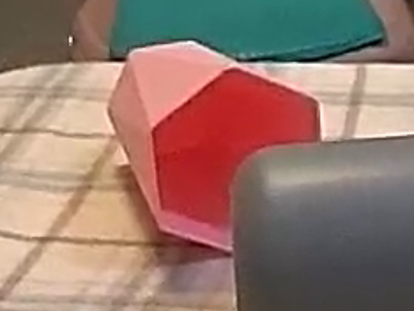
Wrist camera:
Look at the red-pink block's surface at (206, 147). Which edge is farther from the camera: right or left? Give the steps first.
Normal (right, down, forward): [0.25, 0.30, -0.92]
Result: Right.
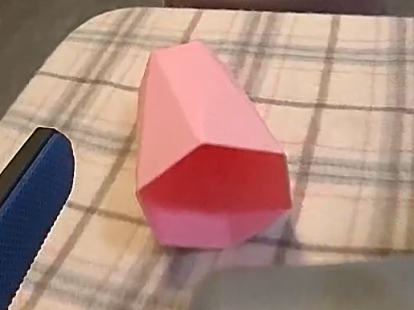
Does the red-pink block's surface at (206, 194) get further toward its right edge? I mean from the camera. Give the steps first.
Normal (right, down, forward): [0.17, 0.66, -0.73]
Result: Yes.
